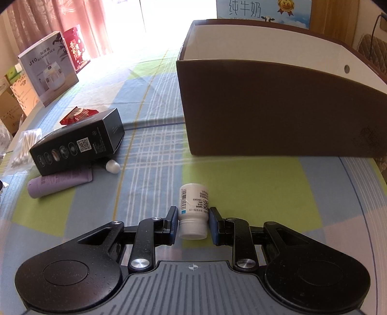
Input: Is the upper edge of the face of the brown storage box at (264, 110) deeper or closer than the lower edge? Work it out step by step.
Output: Normal (right, down, forward): (-0.06, 0.80, -0.59)
Result: closer
